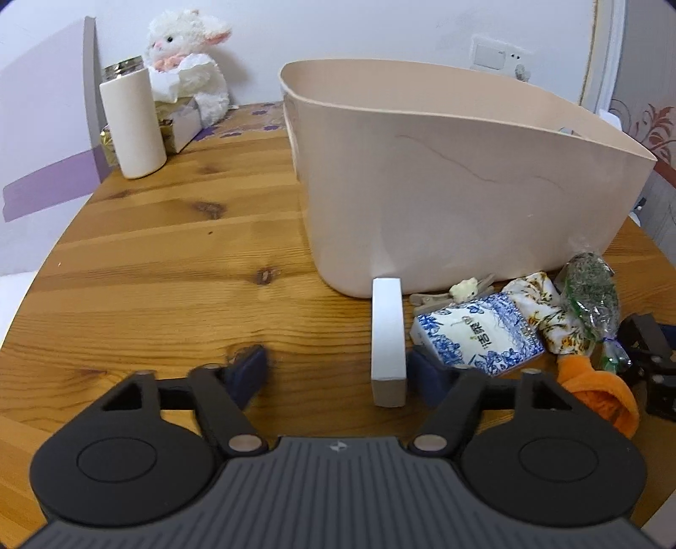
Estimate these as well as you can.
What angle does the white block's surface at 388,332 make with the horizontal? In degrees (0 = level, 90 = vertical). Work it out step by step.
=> Normal (right, down, forward): x=-0.09, y=-0.71, z=-0.70
Up: x=0.01, y=-0.71, z=-0.71
Result: 6 deg
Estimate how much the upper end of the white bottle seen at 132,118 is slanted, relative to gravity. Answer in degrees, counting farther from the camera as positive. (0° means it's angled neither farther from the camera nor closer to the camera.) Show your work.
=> Ends: upper 122,61; lower 146,175
Axis, lower to upper (right, down, forward): x=0.05, y=-0.69, z=-0.72
Up: x=0.01, y=-0.71, z=-0.71
Result: -2
